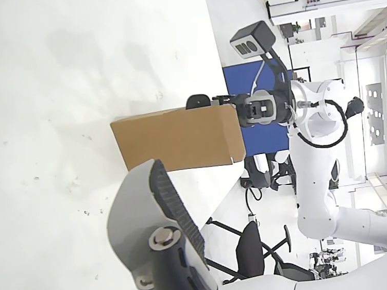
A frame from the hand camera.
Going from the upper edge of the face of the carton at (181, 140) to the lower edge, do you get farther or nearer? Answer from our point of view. Farther
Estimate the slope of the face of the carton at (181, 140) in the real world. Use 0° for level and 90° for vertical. 87 degrees
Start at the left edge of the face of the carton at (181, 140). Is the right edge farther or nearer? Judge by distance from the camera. Nearer
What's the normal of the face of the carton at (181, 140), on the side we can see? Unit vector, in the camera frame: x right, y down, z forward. (-0.34, 0.25, -0.90)
